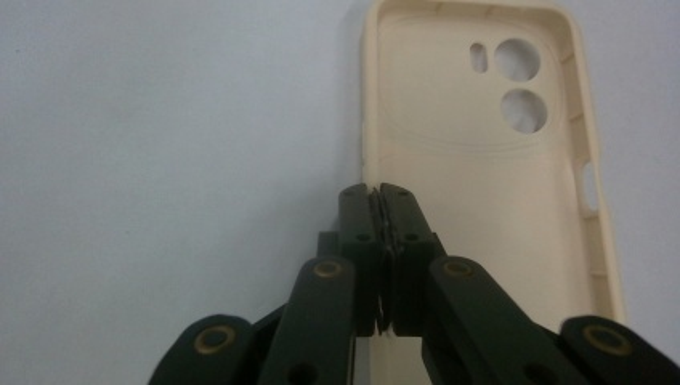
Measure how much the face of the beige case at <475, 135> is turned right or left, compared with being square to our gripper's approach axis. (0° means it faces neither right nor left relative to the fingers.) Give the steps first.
Normal (right, down, forward): (0.12, -0.16, -0.98)
Fingers: (0.00, -0.30, 0.95)
Result: 8° right.
